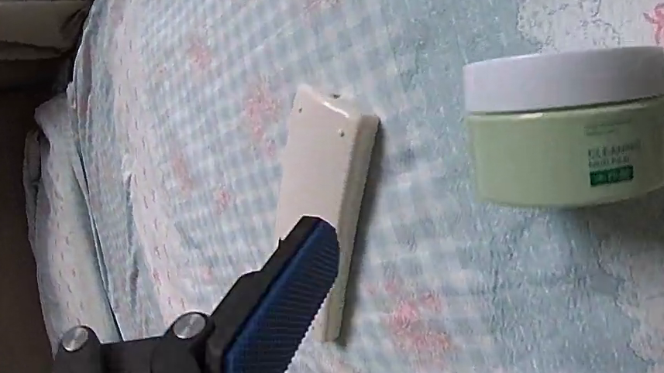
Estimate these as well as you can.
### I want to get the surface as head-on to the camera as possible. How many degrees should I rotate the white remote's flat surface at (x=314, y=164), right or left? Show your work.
Normal (right, down, forward): (-0.72, 0.18, -0.67)
Result: turn it right by 49 degrees

